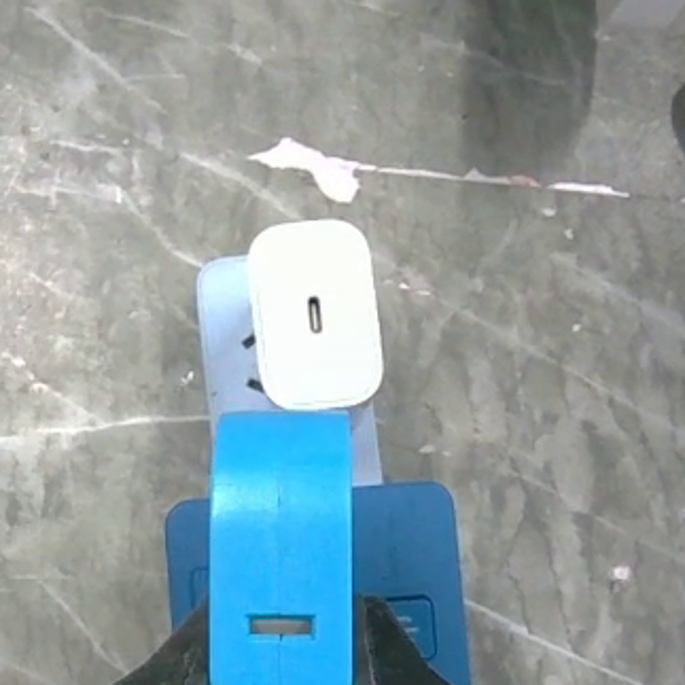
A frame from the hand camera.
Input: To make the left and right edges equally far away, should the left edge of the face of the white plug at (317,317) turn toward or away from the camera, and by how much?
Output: Turn it 1 deg away from the camera
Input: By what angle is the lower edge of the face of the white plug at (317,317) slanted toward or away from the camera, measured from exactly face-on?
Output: 16 deg toward
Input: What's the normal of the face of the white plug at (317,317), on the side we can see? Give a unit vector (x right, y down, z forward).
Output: x=0.04, y=-0.24, z=-0.97
